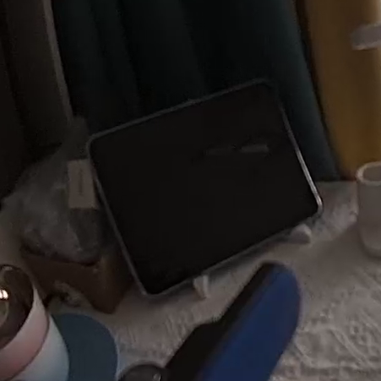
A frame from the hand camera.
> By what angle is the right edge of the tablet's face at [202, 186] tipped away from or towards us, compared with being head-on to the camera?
16° away.
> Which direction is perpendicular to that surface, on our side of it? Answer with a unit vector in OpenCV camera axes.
(0.25, -0.10, -0.96)
